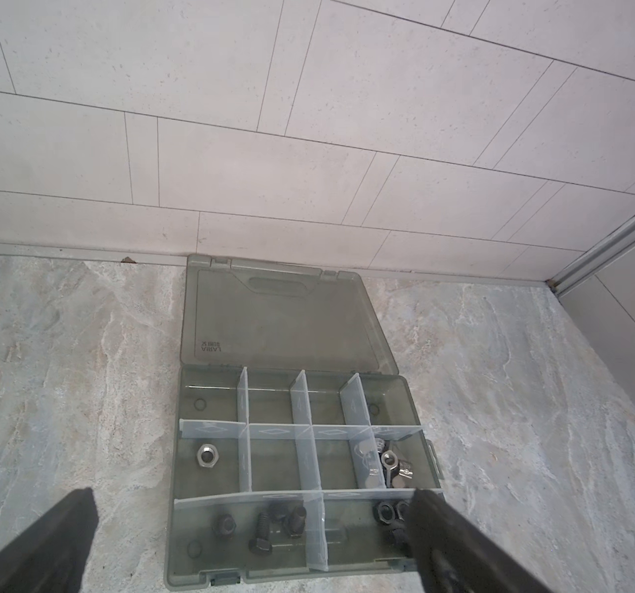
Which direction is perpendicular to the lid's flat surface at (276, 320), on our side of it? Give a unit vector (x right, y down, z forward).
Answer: [0.35, -0.61, -0.72]
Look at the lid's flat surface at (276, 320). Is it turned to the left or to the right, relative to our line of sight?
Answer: to the right
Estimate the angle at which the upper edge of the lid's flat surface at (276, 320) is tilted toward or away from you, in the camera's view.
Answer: 35° away from me
